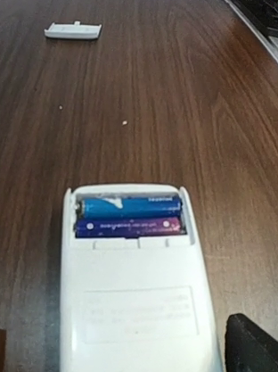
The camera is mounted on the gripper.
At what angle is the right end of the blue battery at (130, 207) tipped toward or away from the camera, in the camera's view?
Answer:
8° away
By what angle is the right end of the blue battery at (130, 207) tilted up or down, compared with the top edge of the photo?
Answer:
3° up
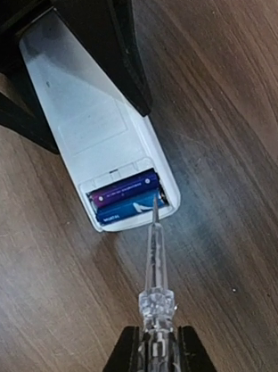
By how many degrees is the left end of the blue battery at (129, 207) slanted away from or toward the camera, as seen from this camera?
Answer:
28° away
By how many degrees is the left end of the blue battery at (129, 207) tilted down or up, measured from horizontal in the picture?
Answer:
21° down
